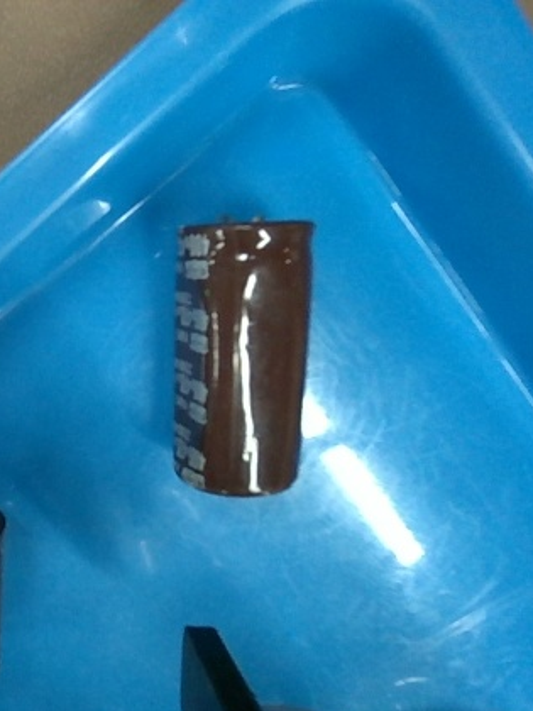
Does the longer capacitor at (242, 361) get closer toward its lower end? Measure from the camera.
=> no
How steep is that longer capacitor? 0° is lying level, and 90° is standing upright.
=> 0°
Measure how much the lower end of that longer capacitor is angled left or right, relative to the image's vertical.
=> 3° left
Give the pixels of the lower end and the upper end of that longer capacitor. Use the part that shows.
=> (234, 497) and (250, 222)
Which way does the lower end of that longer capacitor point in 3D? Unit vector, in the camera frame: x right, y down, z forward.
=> (-0.05, 0.98, 0.18)
